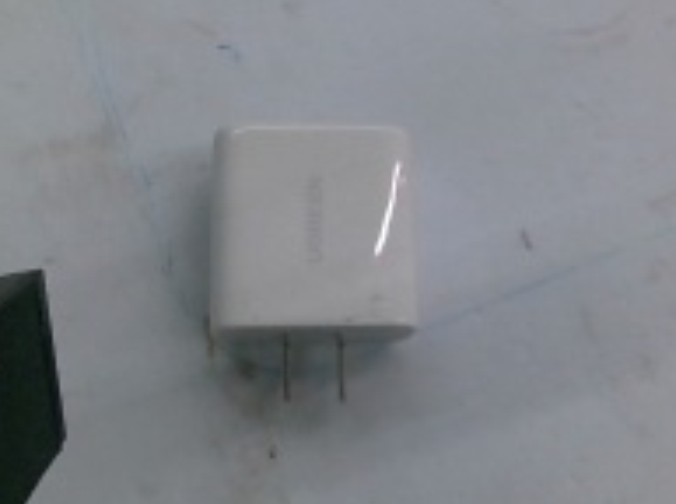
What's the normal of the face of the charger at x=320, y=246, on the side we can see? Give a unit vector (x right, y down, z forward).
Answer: (0.03, -0.25, -0.97)
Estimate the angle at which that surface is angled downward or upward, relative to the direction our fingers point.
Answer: Upward by 29°
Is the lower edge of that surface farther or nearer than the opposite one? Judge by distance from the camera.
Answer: Nearer
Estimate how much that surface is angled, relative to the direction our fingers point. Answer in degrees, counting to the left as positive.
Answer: -2
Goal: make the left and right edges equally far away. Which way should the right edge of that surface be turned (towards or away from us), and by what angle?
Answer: 0°
